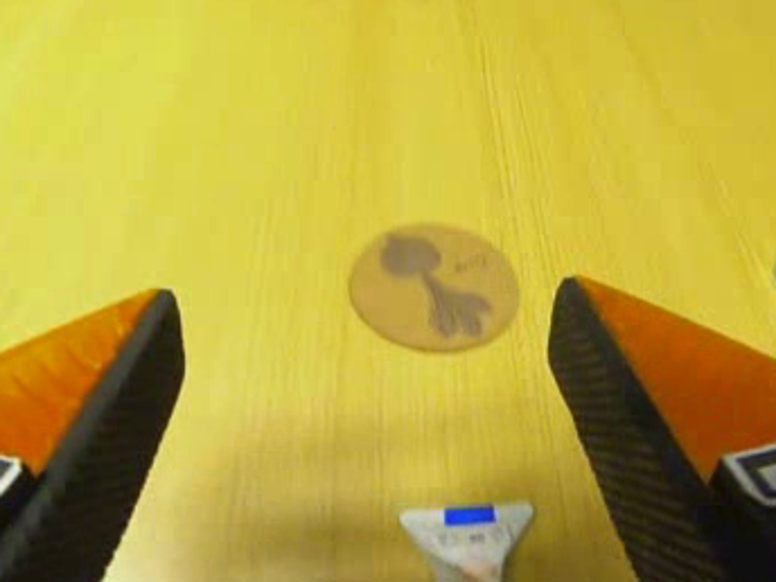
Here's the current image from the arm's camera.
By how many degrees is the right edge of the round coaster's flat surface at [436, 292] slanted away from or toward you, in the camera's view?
Away from me by 9°.
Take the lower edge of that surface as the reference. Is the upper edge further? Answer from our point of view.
Yes.
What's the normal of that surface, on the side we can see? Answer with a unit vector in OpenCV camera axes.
x=0.08, y=-0.51, z=-0.85
